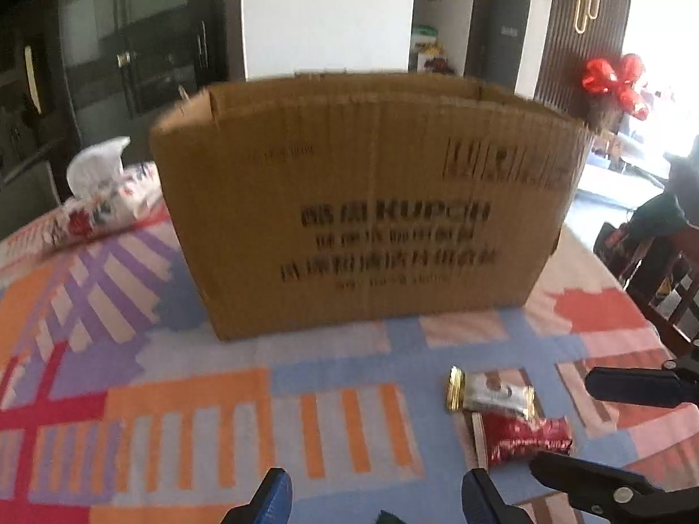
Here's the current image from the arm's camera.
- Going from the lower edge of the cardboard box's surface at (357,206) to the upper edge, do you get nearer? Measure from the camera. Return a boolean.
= True
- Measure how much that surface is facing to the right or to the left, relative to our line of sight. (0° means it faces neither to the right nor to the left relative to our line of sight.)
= 10 deg right.
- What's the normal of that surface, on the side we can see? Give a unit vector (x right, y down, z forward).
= [0.14, 0.61, -0.78]
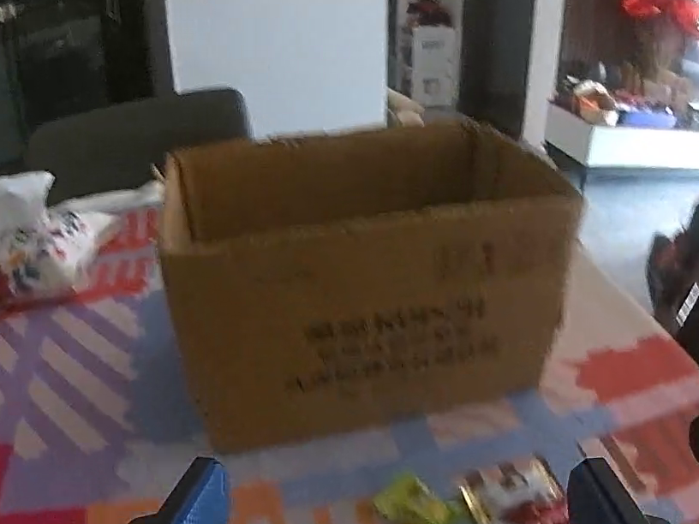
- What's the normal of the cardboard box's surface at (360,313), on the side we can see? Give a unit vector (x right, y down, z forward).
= [0.22, 0.52, -0.82]
